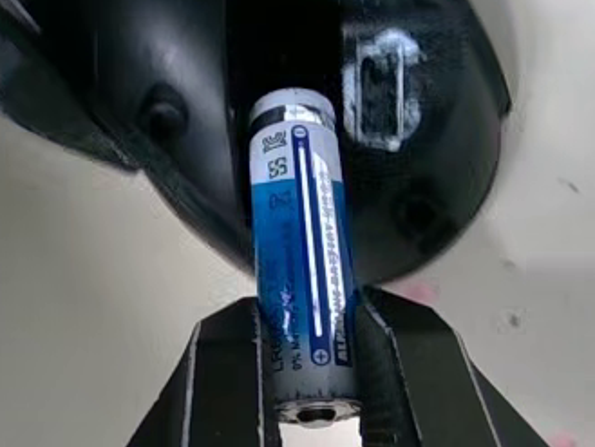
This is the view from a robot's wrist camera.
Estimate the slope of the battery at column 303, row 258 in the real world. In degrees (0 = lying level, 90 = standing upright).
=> 19°.
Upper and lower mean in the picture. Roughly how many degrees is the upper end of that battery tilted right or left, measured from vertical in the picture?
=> 6° left.
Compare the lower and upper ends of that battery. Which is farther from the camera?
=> The upper end.
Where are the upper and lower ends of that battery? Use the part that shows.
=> column 286, row 89 and column 319, row 426
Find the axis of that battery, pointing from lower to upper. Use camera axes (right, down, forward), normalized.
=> x=-0.09, y=-0.89, z=0.45
